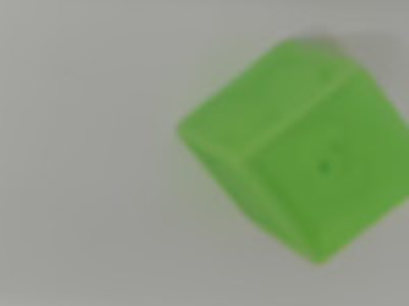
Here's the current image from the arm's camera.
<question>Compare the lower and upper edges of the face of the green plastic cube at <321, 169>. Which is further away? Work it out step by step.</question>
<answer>Normal (right, down, forward): x=0.39, y=0.24, z=-0.89
Result: Lower.</answer>
